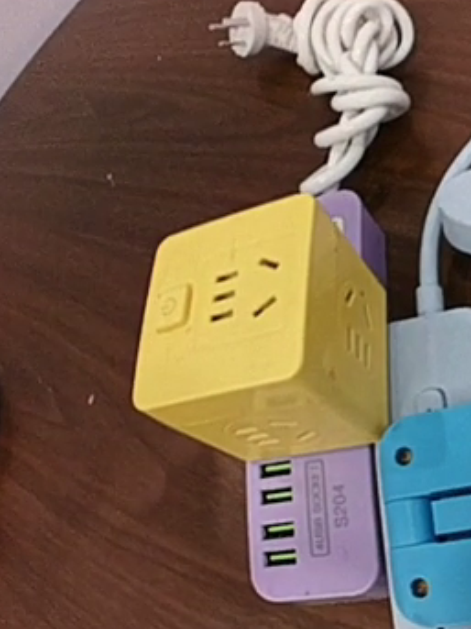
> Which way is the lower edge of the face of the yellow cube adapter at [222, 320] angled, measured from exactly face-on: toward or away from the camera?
toward
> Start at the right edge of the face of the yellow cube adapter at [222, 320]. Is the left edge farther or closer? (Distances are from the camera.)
farther
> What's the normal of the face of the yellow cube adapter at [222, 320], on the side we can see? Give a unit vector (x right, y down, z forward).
[-0.55, -0.44, -0.71]
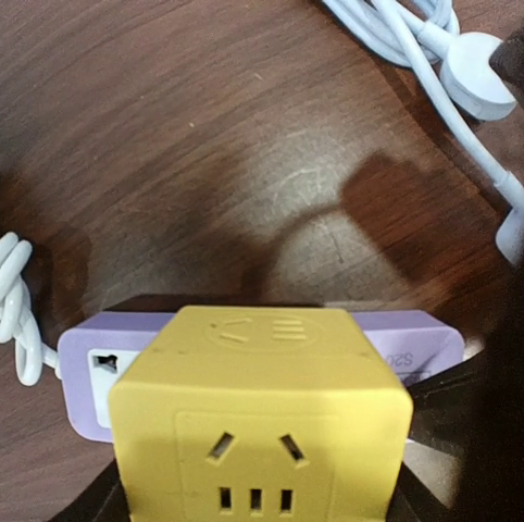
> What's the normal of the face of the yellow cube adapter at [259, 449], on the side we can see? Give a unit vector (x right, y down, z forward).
[-0.01, 0.05, -1.00]
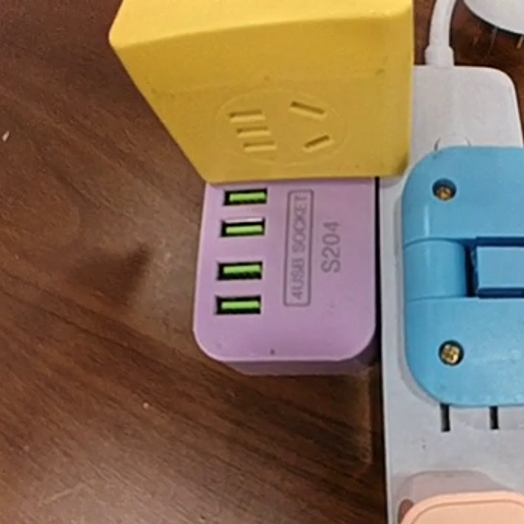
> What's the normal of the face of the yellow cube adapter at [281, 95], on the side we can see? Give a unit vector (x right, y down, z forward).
[-0.06, 0.94, -0.34]
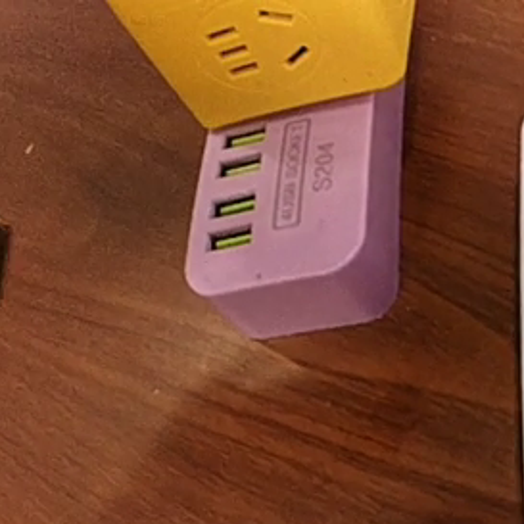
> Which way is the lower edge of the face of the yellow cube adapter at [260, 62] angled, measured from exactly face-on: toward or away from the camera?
away
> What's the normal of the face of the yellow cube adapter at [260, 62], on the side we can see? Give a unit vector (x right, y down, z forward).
[-0.07, 0.88, -0.48]
